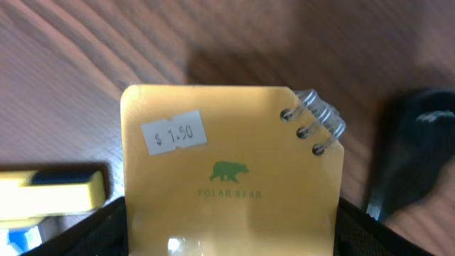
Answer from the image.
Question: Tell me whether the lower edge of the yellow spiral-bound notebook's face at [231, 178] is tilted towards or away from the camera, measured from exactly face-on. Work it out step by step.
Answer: Normal (right, down, forward): [-0.02, 0.12, -0.99]
Result: away

